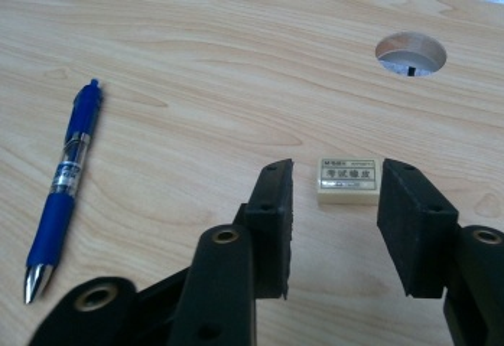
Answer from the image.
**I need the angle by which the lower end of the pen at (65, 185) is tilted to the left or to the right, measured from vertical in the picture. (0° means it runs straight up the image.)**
to the left by 16 degrees

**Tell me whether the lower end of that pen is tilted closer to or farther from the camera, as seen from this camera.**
closer to the camera

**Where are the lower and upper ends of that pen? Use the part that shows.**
(30, 303) and (96, 80)

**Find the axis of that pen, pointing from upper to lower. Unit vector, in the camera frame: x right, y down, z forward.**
(0.08, 0.83, -0.56)

